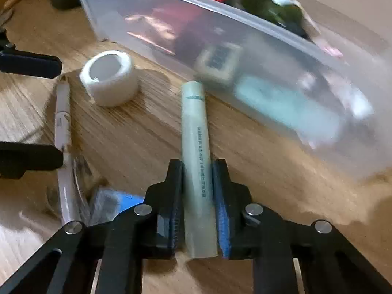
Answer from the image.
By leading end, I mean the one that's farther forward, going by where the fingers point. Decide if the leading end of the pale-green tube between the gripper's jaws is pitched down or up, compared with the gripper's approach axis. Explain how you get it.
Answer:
Ends: upper (x=191, y=81); lower (x=202, y=257)
Axis, lower to upper (right, down, forward): (-0.06, -0.93, 0.36)
Fingers: (-0.01, -0.41, 0.91)
Result: up
